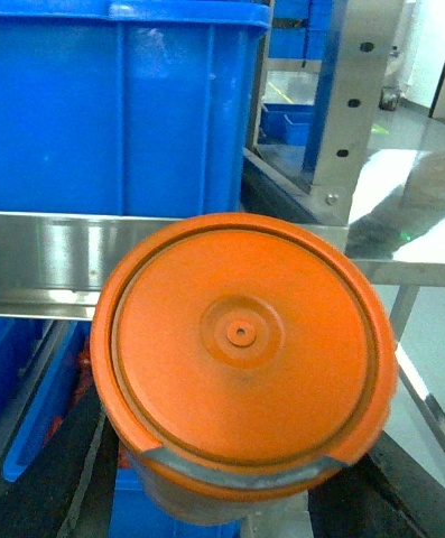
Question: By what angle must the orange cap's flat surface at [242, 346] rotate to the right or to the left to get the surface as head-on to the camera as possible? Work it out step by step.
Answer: Normal (right, down, forward): [0.12, -0.23, -0.97]
Result: Turn it 10° left.

